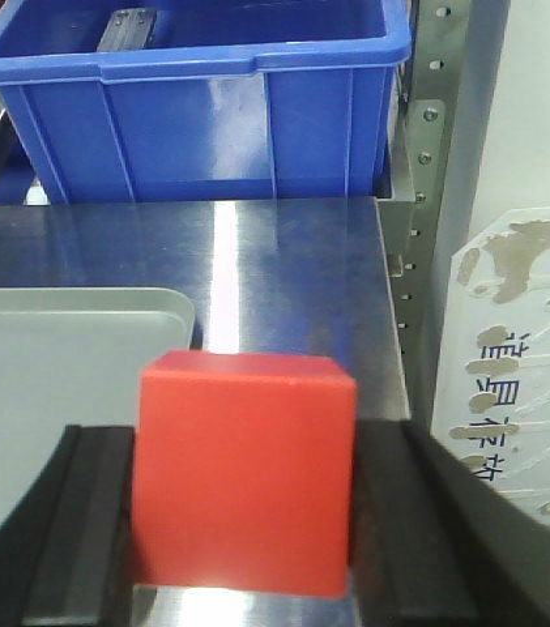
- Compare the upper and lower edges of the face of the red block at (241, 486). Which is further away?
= lower
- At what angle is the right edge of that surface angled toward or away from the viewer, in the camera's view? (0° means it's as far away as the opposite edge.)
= 0 degrees
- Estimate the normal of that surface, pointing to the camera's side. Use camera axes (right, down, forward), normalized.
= [0.06, 0.26, -0.96]
